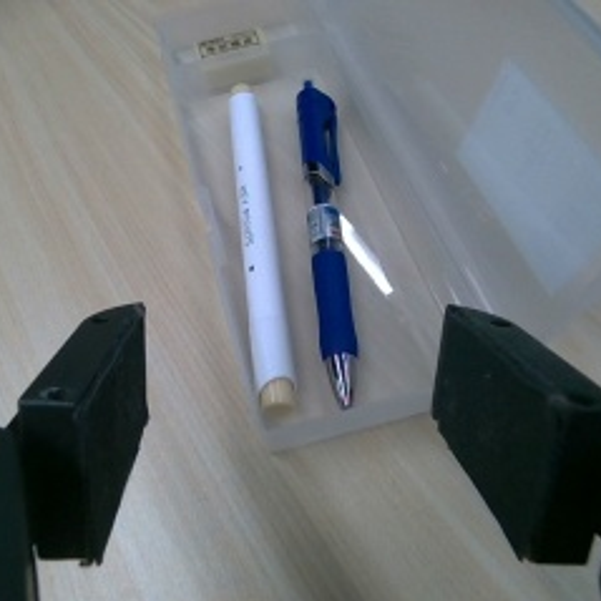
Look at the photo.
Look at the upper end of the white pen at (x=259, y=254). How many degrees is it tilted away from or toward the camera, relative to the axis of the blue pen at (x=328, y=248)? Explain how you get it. Ends: upper (x=240, y=84); lower (x=277, y=416)
Axis, lower to upper (right, down, forward): (-0.13, -0.86, 0.49)
Other ends: upper (x=312, y=81); lower (x=343, y=408)
Other axis, lower to upper: (-0.05, -0.86, 0.51)
Result: toward the camera by 1°
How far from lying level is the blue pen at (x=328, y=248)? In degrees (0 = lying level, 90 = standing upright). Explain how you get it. Ends: upper (x=312, y=81); lower (x=343, y=408)
Axis, lower to upper (right, down, forward): (-0.05, -0.86, 0.51)
Up: (-0.03, -0.52, -0.86)
Result: 0°
